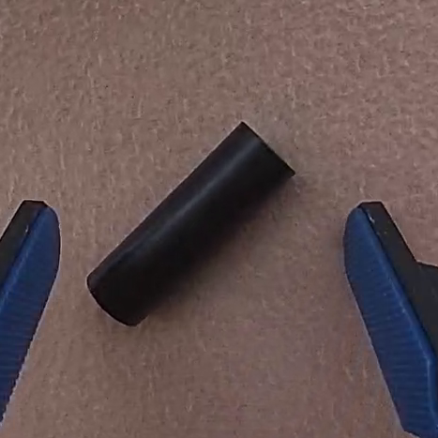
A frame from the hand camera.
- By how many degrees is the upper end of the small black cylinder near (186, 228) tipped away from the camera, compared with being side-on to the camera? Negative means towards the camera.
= -13
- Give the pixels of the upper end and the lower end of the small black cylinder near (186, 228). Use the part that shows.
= (265, 143) and (104, 310)
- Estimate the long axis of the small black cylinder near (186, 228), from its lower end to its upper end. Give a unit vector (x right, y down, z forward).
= x=0.68, y=-0.72, z=-0.16
